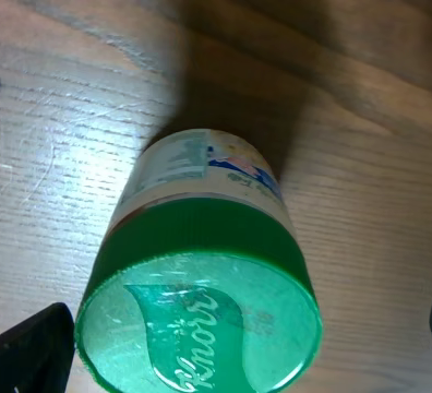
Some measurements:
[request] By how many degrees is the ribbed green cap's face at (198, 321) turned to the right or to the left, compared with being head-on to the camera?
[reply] 0 deg
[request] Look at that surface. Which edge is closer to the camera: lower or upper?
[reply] upper
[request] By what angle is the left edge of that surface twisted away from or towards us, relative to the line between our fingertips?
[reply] 6 deg towards
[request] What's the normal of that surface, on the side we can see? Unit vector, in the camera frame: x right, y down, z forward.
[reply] [0.03, 0.34, -0.94]
